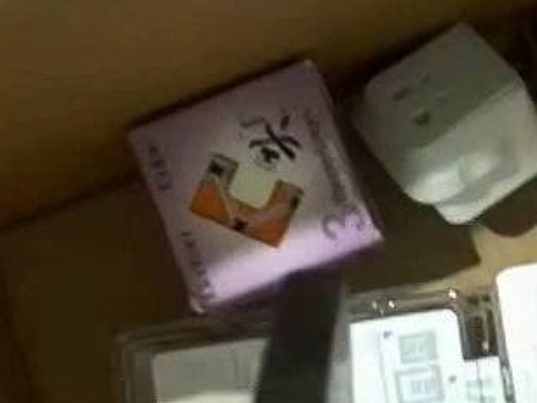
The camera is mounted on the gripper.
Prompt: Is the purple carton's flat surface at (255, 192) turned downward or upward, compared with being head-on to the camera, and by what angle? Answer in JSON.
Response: {"direction": "up", "degrees": 5}

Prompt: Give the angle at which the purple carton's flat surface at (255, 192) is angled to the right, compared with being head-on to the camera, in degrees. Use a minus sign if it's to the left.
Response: -9

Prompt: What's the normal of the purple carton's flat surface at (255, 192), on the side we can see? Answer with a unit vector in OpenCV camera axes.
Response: (-0.15, -0.09, -0.99)

